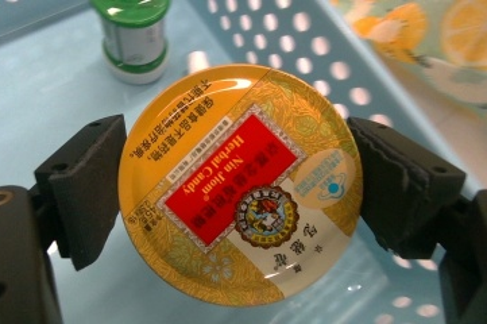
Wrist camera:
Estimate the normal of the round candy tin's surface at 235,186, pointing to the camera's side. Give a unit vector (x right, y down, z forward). (0.08, 0.04, -1.00)
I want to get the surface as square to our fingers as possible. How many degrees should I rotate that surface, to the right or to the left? Turn it right by 1 degree
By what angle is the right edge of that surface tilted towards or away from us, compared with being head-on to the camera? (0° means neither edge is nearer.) Away by 3 degrees
